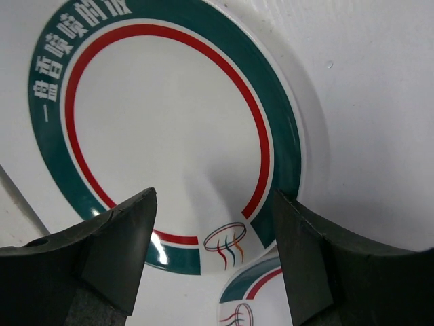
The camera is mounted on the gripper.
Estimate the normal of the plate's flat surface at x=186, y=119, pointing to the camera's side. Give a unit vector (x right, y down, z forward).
(-0.35, 0.42, -0.84)
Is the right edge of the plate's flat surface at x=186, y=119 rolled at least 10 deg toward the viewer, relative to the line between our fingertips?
yep
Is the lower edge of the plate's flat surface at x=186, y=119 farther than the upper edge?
yep
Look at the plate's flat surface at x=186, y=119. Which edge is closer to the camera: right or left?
the right edge
